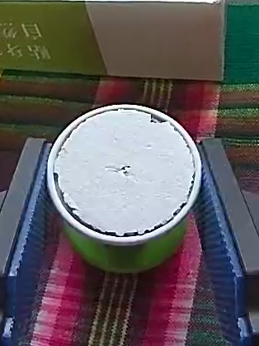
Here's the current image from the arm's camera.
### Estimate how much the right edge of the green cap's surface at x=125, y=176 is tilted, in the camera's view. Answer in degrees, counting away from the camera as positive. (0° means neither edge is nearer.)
-3

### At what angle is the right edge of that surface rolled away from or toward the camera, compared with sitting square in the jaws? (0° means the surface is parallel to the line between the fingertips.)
4 degrees toward the camera

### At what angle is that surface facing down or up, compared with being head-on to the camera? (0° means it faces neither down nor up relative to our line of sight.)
22 degrees up

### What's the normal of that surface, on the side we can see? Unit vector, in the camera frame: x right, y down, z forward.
(-0.04, -0.38, -0.92)

